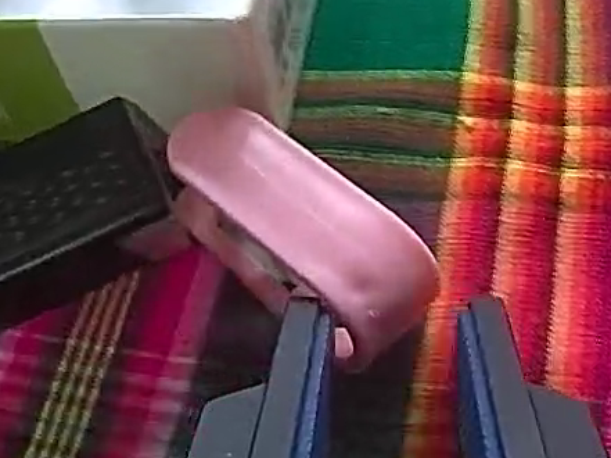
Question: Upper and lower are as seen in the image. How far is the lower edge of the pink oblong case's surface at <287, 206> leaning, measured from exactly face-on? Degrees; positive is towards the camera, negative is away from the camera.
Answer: 33

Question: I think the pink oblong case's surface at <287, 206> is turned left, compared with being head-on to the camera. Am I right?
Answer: Yes

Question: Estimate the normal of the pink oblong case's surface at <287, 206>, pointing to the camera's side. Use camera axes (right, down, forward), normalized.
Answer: x=-0.12, y=-0.51, z=-0.85

